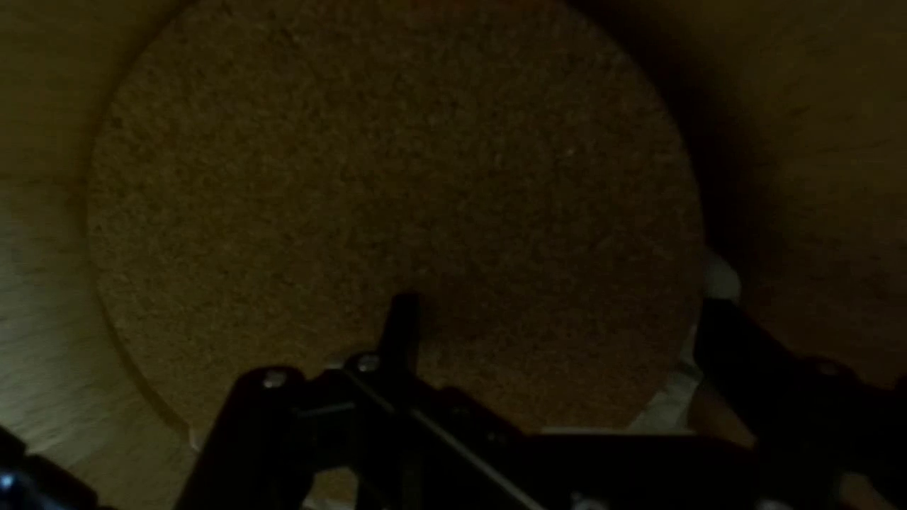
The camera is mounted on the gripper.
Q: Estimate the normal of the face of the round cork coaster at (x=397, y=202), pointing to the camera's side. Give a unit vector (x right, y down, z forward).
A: x=-0.07, y=0.32, z=-0.94
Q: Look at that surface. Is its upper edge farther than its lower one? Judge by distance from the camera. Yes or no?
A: no
